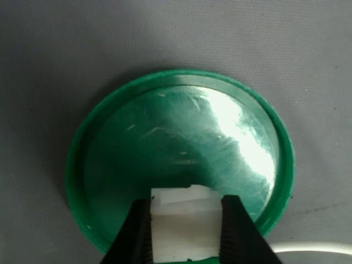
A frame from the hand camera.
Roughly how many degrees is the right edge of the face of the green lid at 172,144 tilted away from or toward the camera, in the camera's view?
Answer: 2 degrees away.
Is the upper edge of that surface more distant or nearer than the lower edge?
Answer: Nearer.
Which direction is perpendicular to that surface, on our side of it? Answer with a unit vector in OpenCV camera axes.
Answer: (0.04, 0.32, -0.95)
